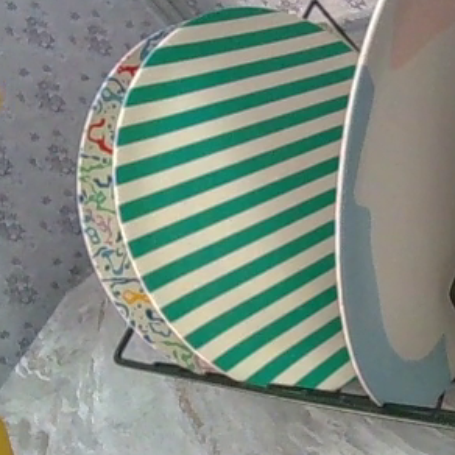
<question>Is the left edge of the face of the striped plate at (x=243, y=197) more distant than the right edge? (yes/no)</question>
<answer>no</answer>
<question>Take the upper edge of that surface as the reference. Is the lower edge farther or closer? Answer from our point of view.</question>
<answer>closer</answer>
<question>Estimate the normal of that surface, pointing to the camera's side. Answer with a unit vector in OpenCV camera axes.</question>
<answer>[0.51, -0.17, -0.84]</answer>
